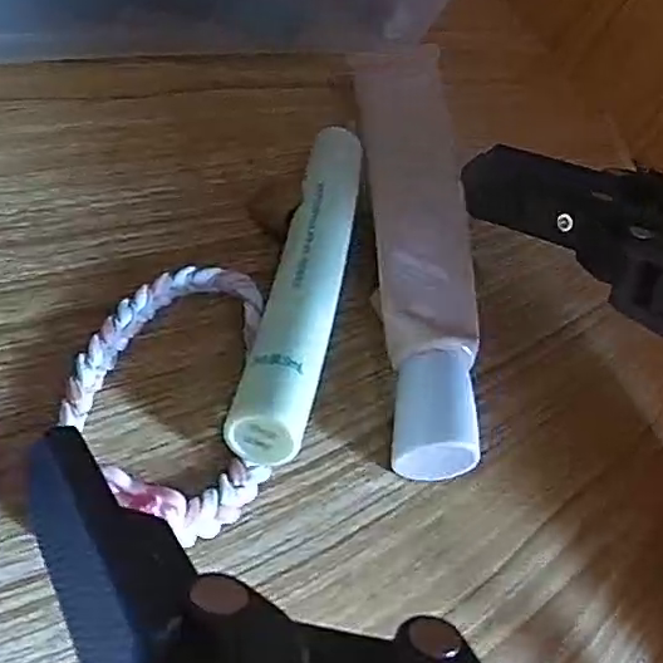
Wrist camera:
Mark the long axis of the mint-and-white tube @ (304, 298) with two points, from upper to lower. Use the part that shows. (340, 127) and (253, 464)
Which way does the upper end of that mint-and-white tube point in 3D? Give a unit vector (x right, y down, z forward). [0.16, -0.69, 0.70]
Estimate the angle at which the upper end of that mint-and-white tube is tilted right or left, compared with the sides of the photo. Right by 15 degrees.
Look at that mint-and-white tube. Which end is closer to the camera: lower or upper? The lower end.
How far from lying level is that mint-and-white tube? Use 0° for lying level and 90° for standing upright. 1 degree.
